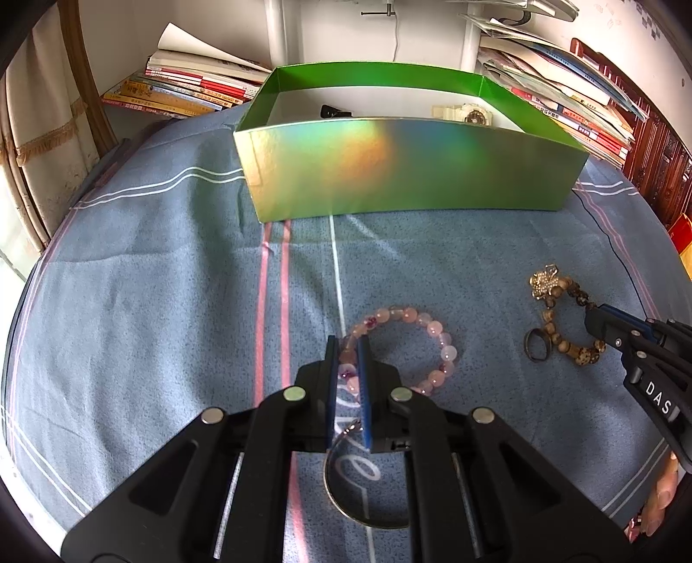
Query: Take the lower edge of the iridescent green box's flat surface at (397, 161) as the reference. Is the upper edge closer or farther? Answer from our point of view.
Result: Closer.
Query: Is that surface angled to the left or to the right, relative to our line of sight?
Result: Right.
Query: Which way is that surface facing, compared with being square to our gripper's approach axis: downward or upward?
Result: Down.
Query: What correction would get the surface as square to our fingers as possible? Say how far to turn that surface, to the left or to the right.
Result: Turn it 8° left.
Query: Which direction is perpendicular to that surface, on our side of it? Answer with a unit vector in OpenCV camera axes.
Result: x=0.11, y=0.84, z=-0.53
